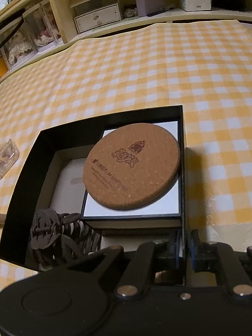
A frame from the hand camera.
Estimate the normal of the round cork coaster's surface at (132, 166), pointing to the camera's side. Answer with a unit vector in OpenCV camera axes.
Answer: [-0.33, -0.56, -0.76]
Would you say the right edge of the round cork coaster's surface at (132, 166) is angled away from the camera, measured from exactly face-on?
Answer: no
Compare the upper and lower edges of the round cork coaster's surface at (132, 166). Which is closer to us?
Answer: lower
